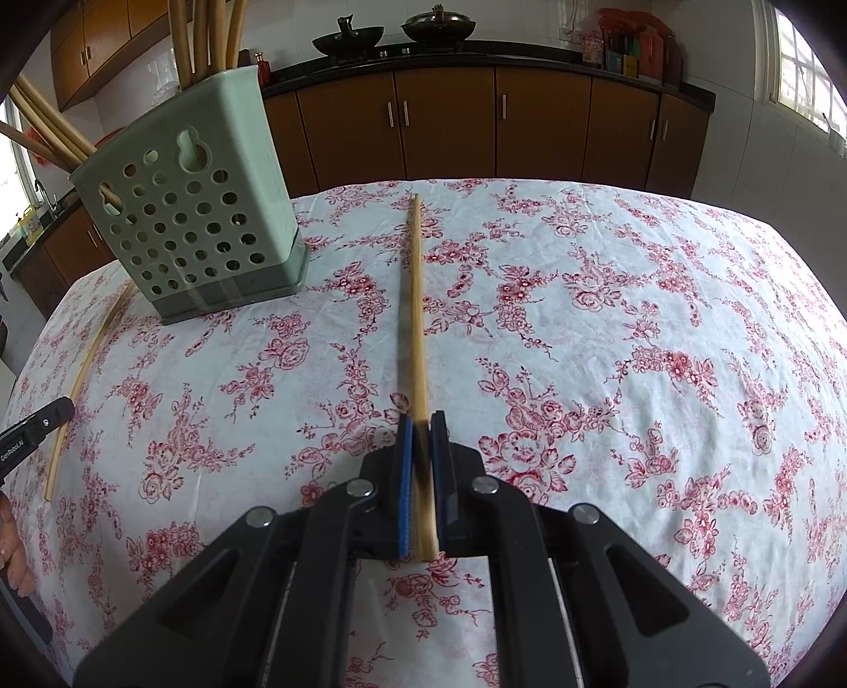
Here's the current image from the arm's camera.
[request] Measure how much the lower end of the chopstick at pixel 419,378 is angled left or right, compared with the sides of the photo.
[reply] 2 deg right
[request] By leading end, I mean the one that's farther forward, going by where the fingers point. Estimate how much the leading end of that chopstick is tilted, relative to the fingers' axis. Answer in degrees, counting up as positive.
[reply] 35
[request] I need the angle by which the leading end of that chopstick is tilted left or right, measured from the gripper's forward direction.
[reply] 2 deg left
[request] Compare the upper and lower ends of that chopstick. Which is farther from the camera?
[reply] Upper
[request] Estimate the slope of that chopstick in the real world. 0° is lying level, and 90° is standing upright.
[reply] 0 deg
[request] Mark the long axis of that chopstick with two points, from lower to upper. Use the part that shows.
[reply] 426,561 and 414,194
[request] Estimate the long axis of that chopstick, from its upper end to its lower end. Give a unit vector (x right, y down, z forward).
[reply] [0.03, 0.76, -0.65]
